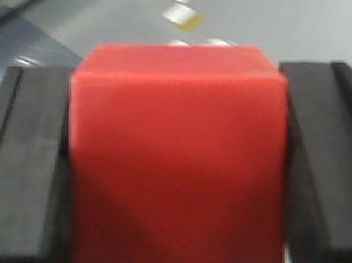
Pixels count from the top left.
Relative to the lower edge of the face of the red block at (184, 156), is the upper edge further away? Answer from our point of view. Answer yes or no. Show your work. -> Normal (right, down, forward): [0.06, 0.41, -0.91]
Result: No.
